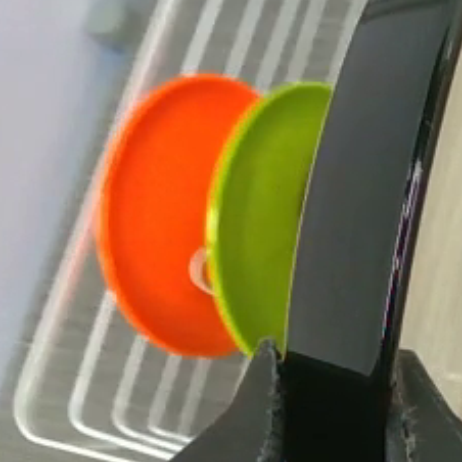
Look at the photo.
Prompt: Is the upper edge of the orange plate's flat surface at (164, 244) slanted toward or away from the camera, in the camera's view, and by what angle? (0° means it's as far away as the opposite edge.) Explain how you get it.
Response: Normal (right, down, forward): [0.72, -0.04, -0.69]
Result: 2 deg away from the camera

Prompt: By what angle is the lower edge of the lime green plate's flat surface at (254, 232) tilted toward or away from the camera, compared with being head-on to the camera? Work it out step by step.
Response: Normal (right, down, forward): [0.73, -0.02, -0.68]
Result: 2 deg toward the camera

